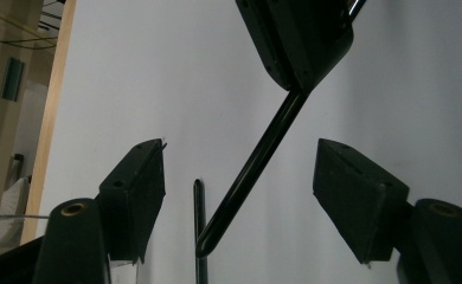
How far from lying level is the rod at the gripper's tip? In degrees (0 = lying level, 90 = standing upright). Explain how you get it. Ends: lower [198, 257]; upper [300, 90]
Axis, upper to lower (right, down, forward): [-0.52, 0.85, -0.05]
Up: [-0.49, -0.20, -0.85]
Result: 7 degrees
